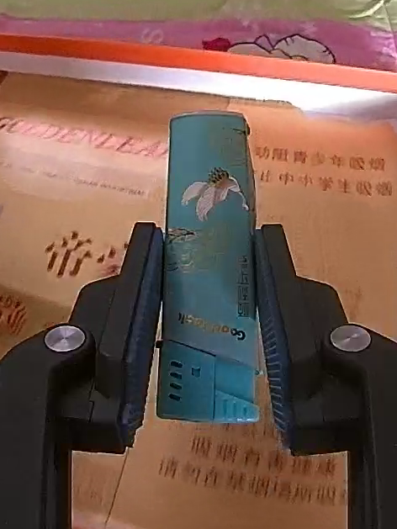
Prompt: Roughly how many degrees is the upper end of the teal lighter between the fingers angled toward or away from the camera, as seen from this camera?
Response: 20 deg away from the camera

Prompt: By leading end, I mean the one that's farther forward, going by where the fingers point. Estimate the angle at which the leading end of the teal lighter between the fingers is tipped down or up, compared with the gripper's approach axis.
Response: 39 deg up

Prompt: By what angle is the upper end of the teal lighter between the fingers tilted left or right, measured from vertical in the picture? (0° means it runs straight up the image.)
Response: 1 deg left

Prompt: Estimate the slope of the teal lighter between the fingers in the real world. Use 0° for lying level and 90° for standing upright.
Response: 6 deg

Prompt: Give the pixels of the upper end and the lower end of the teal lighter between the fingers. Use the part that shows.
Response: (205,112) and (209,423)

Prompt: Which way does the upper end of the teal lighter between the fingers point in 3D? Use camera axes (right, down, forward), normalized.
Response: [0.00, -0.95, 0.32]

